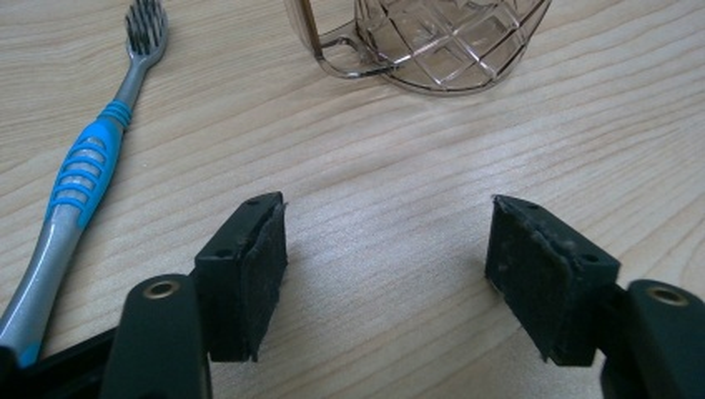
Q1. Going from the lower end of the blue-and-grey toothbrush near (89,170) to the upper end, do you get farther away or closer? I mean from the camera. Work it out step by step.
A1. Ends: upper (164,4); lower (0,366)
Axis, lower to upper (right, down, forward): x=-0.03, y=-0.85, z=0.53
Result: Farther away

